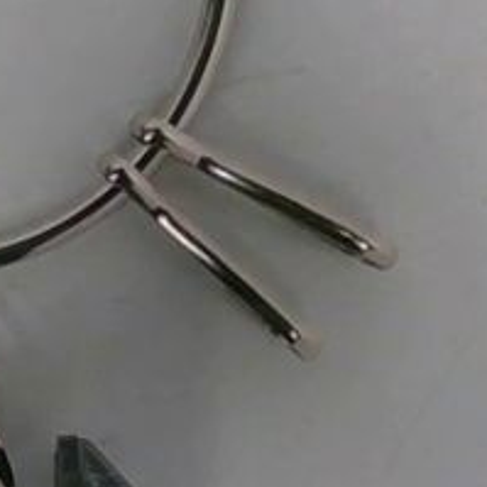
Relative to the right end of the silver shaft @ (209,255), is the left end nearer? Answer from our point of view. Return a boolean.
true
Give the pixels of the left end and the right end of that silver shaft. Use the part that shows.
(105,159) and (315,354)
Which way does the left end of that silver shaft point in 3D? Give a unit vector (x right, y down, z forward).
x=-0.70, y=-0.67, z=-0.24
